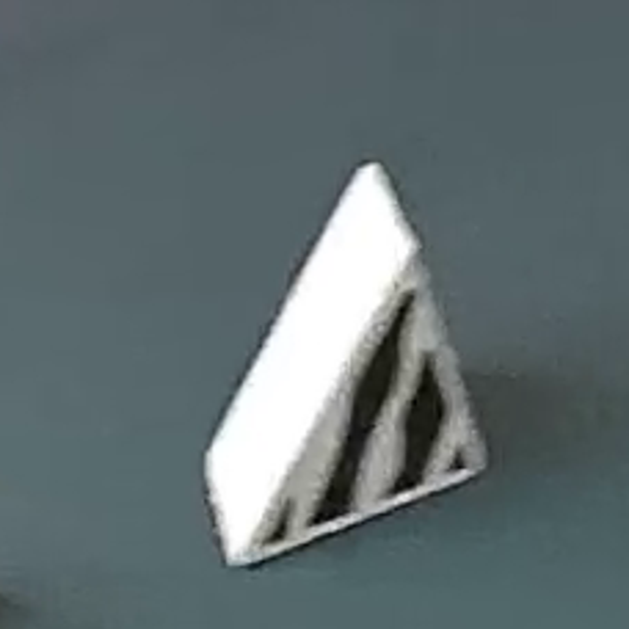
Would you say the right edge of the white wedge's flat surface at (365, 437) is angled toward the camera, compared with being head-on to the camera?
No.
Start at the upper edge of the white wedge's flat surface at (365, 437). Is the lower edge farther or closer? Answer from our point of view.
Farther.
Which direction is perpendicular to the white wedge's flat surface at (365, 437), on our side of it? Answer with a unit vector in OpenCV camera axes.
x=0.18, y=0.49, z=-0.85
